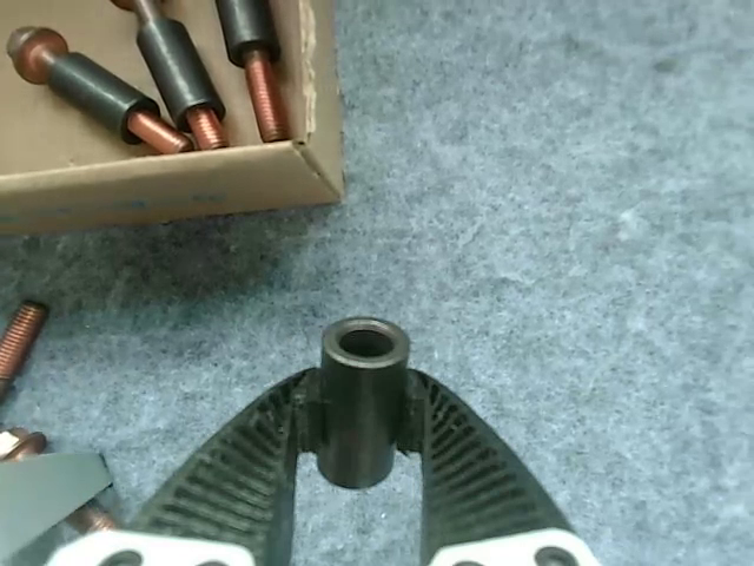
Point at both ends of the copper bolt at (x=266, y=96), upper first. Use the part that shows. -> (x=254, y=49) and (x=278, y=141)
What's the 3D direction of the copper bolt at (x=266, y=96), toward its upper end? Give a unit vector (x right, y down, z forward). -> x=-0.26, y=-0.96, z=0.07
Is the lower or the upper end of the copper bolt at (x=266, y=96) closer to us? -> lower
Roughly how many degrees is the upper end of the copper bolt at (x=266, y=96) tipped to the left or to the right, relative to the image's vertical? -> 15° left
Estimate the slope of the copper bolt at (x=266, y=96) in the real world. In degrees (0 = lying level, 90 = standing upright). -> 3°
